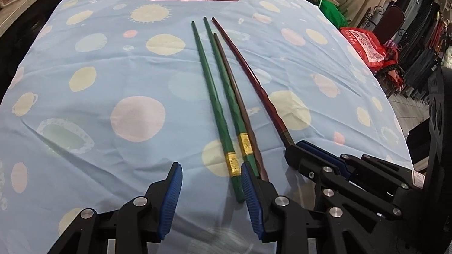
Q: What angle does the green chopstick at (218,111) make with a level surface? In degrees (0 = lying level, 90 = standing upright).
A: 0°
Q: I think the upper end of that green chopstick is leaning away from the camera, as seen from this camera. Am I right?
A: yes
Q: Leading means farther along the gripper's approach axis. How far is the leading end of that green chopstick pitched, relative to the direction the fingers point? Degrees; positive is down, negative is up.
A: -44
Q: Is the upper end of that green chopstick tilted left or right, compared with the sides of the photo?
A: left
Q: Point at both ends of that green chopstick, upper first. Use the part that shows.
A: (192,21) and (242,202)
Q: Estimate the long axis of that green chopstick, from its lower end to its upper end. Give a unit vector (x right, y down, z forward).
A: x=-0.25, y=-0.87, z=0.43
